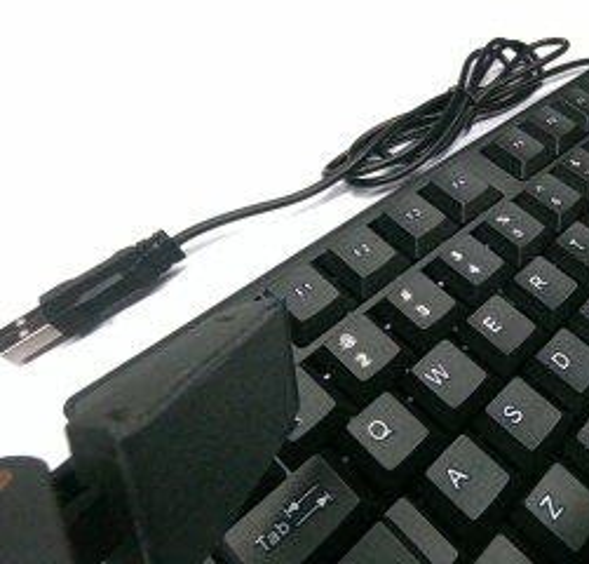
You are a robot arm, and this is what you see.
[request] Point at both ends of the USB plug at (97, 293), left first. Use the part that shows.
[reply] (1, 354) and (175, 242)
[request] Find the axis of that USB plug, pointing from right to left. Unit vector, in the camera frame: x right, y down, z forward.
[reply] x=-0.76, y=0.63, z=-0.15
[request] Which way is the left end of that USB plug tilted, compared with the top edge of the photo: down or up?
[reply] down
